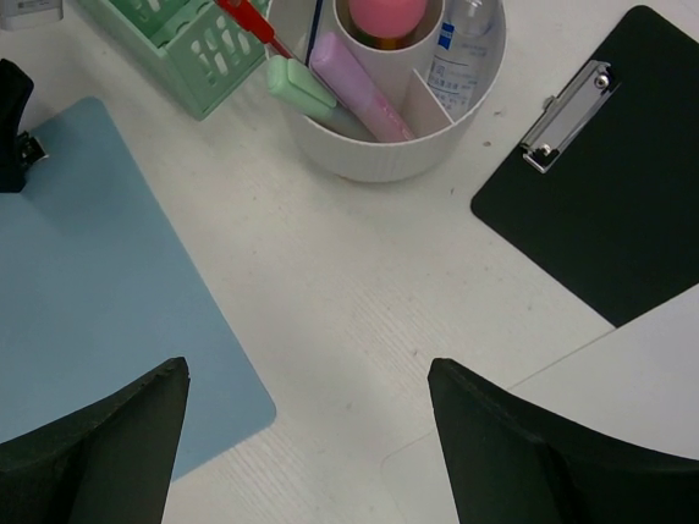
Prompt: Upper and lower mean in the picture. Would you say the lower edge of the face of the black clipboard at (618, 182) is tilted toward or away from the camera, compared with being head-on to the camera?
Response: toward

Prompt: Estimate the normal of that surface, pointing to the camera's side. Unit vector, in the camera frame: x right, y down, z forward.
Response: x=0.02, y=-0.16, z=-0.99

